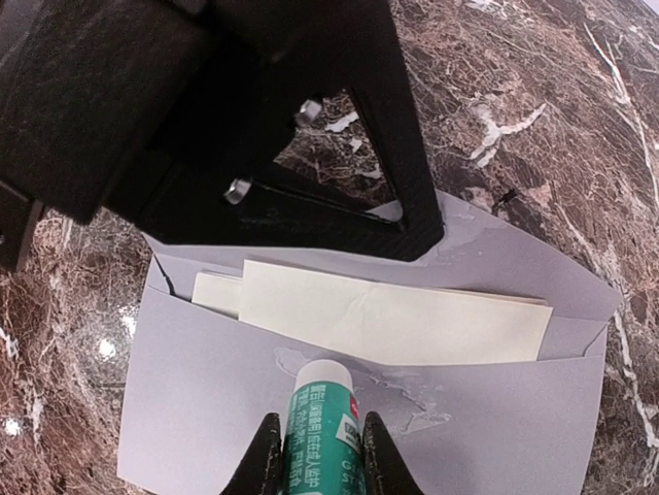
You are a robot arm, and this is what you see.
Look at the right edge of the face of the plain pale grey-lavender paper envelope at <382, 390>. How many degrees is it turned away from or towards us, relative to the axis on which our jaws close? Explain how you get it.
Normal (right, down, forward): (0.00, -0.25, -0.97)
Line between the fingertips: (1.00, -0.01, 0.02)
Result: Towards by 1°.

